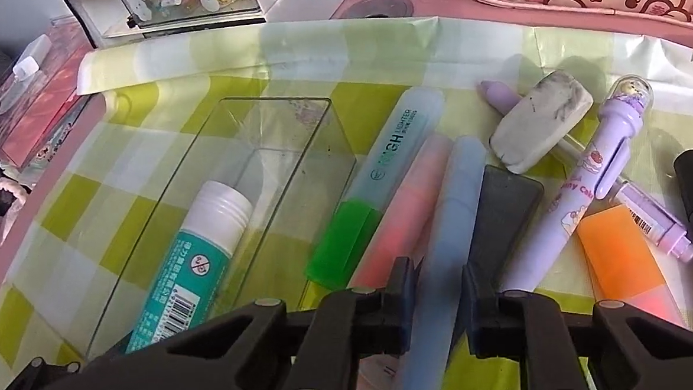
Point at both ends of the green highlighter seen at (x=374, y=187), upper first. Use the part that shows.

(x=428, y=88) and (x=321, y=287)

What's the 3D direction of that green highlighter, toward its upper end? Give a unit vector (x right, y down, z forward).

(0.46, -0.82, 0.35)

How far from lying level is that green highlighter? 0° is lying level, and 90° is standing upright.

2 deg

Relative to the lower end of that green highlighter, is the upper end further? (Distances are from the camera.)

yes

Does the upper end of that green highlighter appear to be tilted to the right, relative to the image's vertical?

yes

